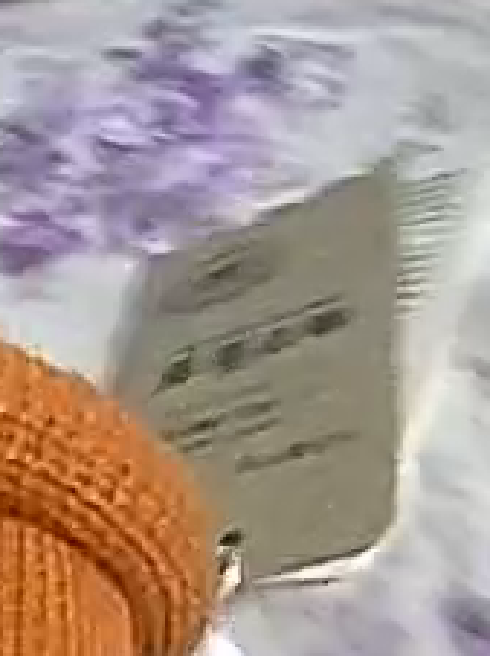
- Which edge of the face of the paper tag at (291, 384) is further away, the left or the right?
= Left
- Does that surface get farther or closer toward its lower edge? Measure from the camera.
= Closer
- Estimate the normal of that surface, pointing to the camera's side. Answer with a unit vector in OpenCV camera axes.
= x=-0.41, y=-0.73, z=-0.55
